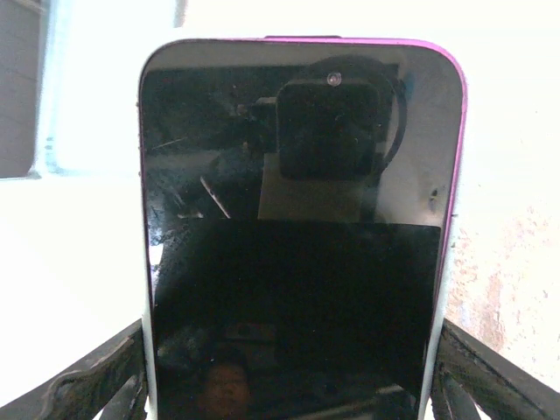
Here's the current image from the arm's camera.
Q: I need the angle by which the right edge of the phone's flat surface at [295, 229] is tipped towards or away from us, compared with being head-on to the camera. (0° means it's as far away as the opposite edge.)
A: 0 degrees
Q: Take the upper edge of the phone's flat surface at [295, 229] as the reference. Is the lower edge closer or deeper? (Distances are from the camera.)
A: Deeper
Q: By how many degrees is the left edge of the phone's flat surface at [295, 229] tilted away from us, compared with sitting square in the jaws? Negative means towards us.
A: 1
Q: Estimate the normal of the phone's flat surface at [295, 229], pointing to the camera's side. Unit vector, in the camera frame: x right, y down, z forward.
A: (-0.05, 0.17, -0.98)
